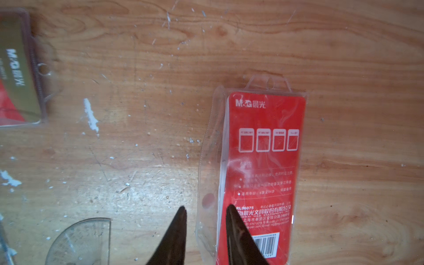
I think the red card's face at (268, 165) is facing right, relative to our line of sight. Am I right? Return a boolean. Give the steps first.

Normal (right, down, forward): x=0.24, y=0.17, z=-0.95
Result: true

